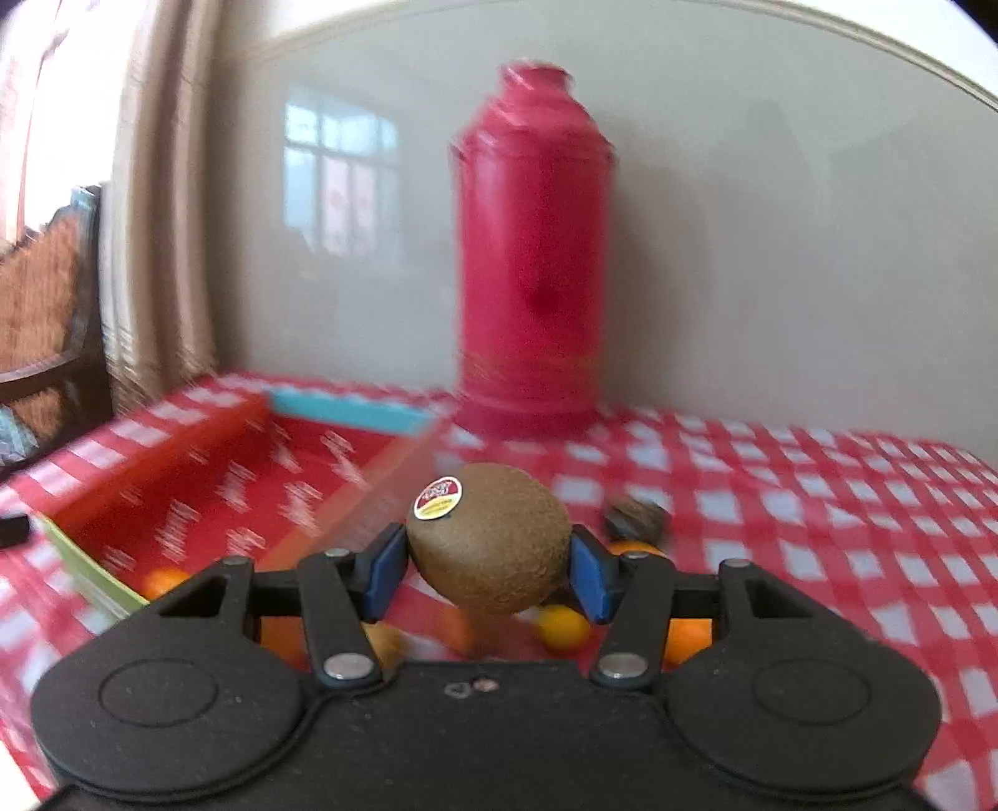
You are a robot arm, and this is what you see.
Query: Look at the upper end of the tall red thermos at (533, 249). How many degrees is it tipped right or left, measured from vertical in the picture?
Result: 0 deg
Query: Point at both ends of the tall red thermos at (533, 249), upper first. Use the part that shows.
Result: (532, 62) and (529, 439)
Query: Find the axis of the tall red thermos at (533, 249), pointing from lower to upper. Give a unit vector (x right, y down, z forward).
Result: x=0.00, y=-0.94, z=-0.35
